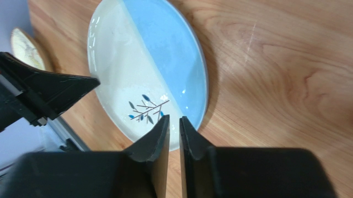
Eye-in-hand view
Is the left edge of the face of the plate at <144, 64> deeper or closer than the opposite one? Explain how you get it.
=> Normal (right, down, forward): x=-0.58, y=0.31, z=-0.76
Result: deeper
